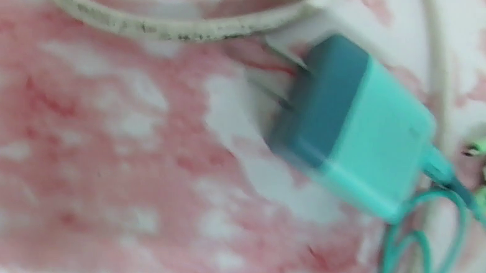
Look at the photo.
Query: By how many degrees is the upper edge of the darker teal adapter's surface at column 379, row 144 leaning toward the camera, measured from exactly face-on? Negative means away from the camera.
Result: 3
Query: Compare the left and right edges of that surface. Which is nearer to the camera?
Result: Left
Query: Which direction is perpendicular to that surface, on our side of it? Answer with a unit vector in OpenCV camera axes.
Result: [0.29, 0.01, -0.96]
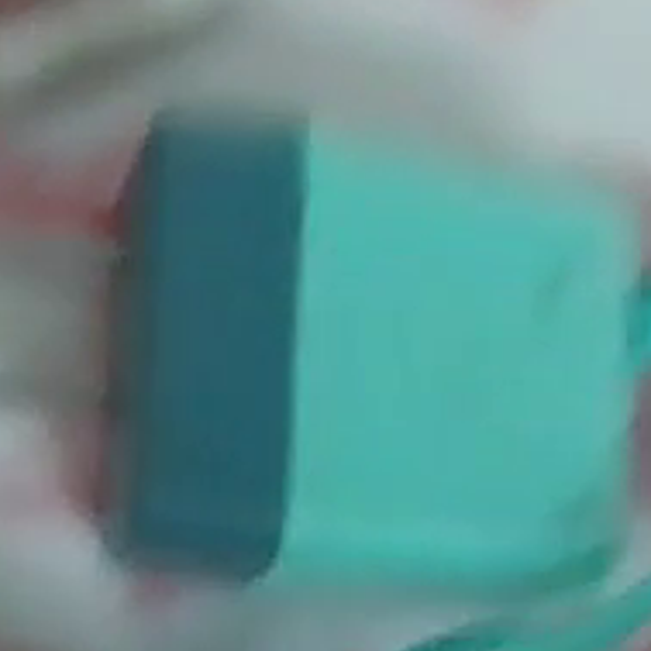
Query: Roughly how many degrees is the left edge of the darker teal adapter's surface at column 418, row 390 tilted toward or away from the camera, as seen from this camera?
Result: Toward by 17 degrees
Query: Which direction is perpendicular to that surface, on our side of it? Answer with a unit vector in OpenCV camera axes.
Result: [0.25, -0.22, -0.94]
